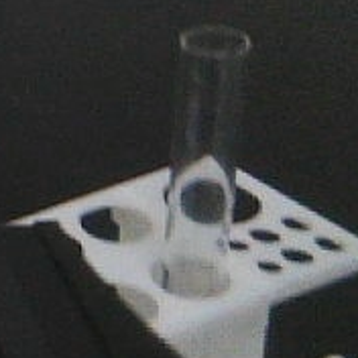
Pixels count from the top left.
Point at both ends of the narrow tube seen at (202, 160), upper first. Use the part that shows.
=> (215, 25) and (190, 297)
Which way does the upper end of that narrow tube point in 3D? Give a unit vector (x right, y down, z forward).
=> x=0.07, y=-0.77, z=-0.64
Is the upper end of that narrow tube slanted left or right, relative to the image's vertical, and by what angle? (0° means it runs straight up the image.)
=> 5° right.
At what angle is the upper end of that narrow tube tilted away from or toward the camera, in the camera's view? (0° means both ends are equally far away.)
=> 39° toward.
